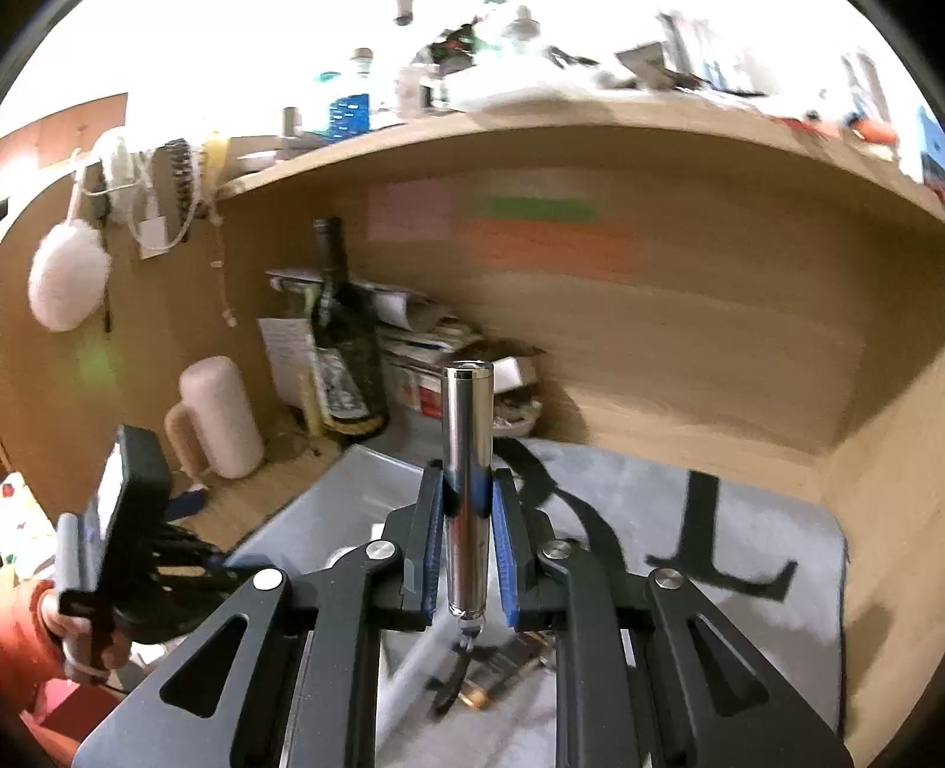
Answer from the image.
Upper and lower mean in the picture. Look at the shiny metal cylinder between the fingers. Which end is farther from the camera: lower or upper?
the lower end
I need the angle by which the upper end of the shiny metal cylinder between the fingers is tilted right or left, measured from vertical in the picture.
1° right
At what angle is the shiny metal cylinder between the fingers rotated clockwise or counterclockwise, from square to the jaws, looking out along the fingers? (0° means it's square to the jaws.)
0°
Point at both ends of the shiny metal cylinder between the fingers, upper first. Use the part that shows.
(470, 361) and (467, 619)
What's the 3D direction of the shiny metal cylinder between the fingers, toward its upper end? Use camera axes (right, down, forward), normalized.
x=0.01, y=-0.99, z=-0.15
